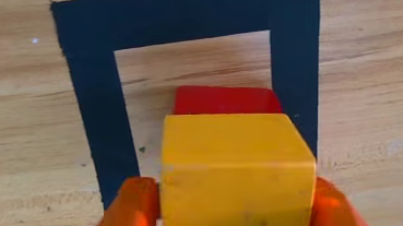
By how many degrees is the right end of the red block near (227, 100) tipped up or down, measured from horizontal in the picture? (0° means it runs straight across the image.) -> down by 1°
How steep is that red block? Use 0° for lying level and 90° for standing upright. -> 1°
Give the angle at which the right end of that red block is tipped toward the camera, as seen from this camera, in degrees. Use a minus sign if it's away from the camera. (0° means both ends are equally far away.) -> -7
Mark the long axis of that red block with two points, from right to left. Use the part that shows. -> (281, 101) and (173, 99)
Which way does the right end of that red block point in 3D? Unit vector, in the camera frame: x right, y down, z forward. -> [1.00, 0.02, 0.05]
